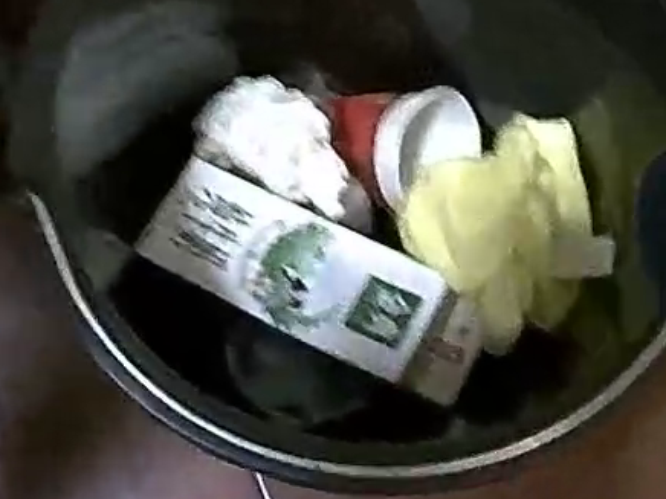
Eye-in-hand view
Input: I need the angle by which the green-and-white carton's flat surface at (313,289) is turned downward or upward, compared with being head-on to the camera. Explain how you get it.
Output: Normal (right, down, forward): (-0.07, -0.26, -0.96)
Result: upward by 13 degrees
